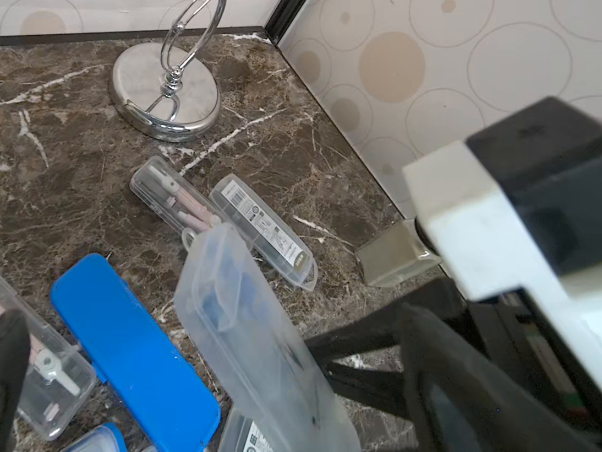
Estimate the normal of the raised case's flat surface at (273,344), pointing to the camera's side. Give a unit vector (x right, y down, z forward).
[0.88, -0.37, -0.30]
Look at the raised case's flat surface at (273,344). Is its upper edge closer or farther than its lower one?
farther
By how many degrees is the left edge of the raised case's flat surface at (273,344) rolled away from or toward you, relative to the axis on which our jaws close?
toward me by 53°
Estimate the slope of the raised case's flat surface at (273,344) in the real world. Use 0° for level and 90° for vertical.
31°
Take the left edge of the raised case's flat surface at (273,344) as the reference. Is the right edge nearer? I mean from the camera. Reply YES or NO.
NO
